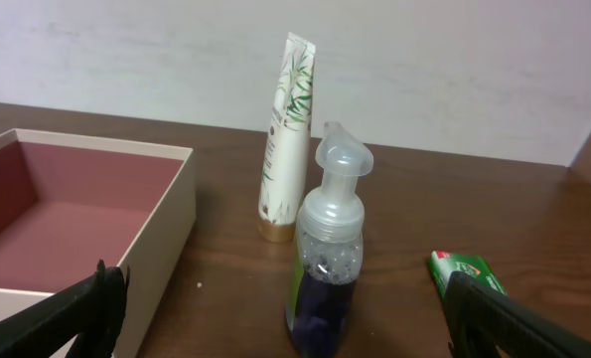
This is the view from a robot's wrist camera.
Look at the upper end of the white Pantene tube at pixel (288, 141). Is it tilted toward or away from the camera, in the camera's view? Toward the camera.
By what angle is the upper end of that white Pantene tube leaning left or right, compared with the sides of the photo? 7° right.
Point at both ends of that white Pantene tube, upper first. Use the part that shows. (302, 34) and (275, 241)
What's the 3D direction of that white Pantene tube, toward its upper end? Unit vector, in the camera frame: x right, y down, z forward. [0.13, -0.88, -0.46]
